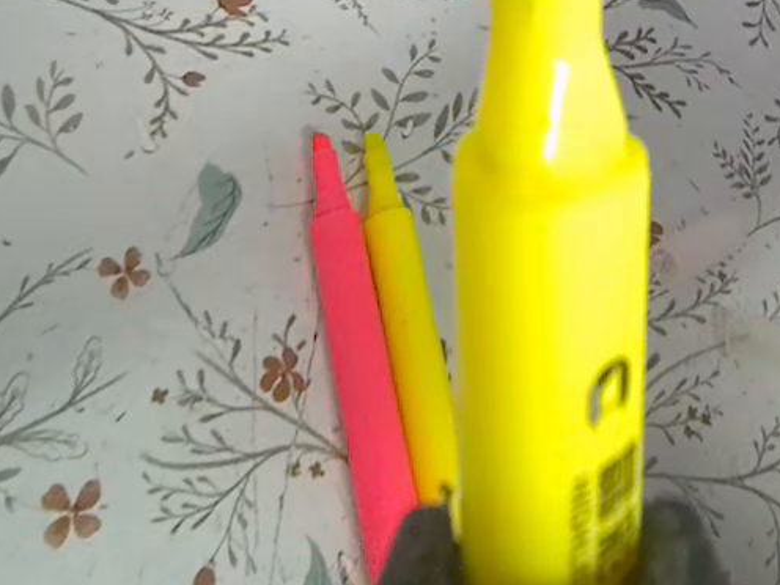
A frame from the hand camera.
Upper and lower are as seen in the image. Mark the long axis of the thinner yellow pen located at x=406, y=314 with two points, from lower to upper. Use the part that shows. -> x=445, y=509 and x=369, y=134
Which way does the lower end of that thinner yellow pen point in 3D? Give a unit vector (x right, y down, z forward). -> (0.23, 0.94, -0.24)
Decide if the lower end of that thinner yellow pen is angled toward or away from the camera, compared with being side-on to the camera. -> toward
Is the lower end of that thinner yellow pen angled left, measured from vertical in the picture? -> no
